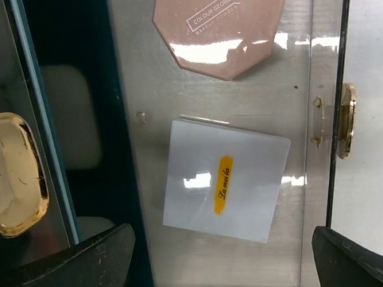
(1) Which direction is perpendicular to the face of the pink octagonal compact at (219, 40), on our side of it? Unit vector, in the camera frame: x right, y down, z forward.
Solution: (-0.20, 0.25, -0.95)
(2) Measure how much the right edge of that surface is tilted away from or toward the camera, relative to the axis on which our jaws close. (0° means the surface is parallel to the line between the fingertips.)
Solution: 4° toward
